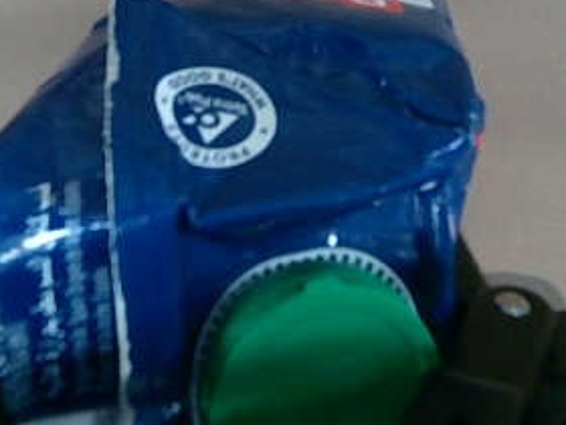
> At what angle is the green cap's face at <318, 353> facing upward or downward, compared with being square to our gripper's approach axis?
6° up.
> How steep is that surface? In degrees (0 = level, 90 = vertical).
11°.
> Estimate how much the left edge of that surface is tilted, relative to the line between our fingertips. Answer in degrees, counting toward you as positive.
6
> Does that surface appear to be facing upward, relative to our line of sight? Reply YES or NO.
NO
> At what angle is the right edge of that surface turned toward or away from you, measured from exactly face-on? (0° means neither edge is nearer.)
7° away.
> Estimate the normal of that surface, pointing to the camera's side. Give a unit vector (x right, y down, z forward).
[0.06, 0.33, -0.94]
